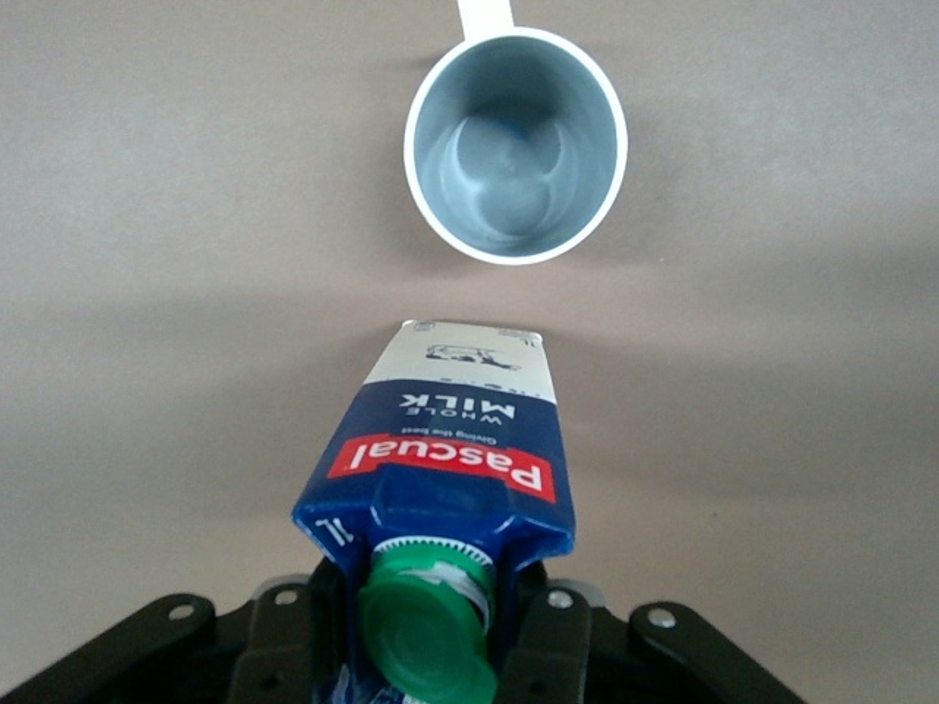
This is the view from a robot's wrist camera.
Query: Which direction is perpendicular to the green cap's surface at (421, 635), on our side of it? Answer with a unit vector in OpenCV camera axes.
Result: (-0.23, 0.22, -0.95)
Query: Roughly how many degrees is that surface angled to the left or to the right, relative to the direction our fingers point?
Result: 13° to the left.
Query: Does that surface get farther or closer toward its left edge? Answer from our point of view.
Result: Farther.
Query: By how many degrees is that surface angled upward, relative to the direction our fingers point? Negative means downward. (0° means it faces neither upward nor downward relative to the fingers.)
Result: -8
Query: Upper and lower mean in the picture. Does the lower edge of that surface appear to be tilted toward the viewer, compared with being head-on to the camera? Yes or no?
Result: No.
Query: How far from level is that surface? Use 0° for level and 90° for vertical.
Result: 10°.
